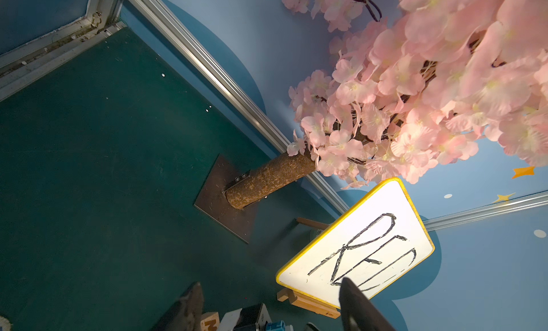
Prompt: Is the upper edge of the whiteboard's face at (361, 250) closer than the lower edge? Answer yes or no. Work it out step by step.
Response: Normal (right, down, forward): (0.28, 0.48, -0.83)
Result: yes

